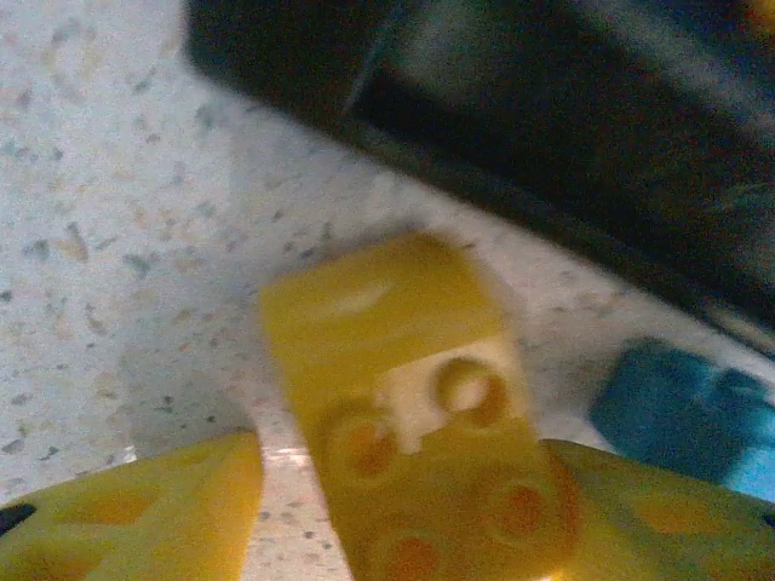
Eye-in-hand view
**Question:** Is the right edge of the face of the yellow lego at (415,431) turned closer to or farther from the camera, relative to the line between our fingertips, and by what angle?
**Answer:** Farther by 6°

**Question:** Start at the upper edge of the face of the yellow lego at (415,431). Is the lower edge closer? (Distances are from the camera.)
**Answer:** No

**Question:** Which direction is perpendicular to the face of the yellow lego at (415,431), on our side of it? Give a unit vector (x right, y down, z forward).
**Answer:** x=0.09, y=0.09, z=-0.99

